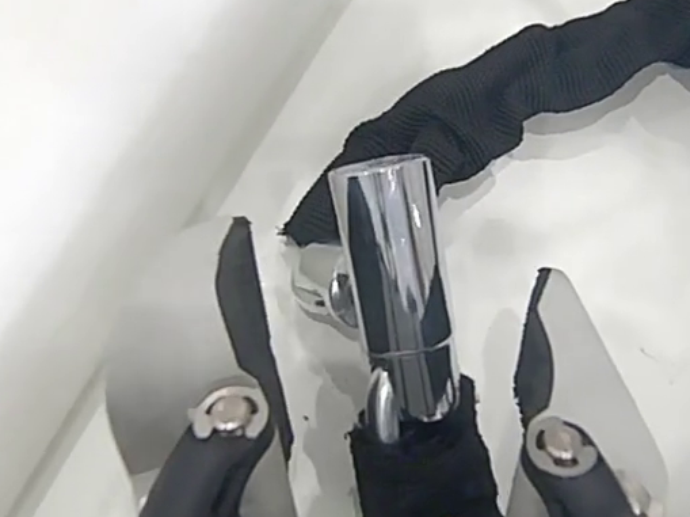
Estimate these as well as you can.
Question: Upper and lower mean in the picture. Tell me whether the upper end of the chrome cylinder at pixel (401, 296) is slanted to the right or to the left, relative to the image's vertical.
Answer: left

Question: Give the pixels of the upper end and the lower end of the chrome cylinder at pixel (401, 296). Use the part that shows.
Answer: (379, 159) and (422, 434)

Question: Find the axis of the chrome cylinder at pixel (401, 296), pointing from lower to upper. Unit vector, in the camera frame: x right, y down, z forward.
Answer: x=-0.15, y=-0.99, z=0.05

